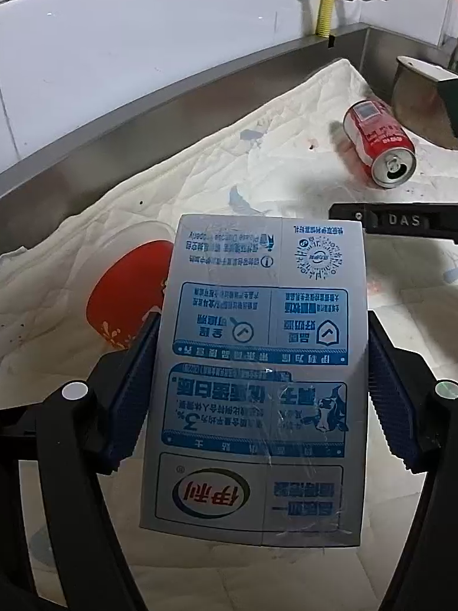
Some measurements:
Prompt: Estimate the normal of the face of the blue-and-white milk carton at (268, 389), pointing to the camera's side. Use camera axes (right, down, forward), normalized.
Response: [-0.08, -0.31, -0.95]

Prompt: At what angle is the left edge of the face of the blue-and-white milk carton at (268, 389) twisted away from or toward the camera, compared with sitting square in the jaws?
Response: 1 deg away from the camera

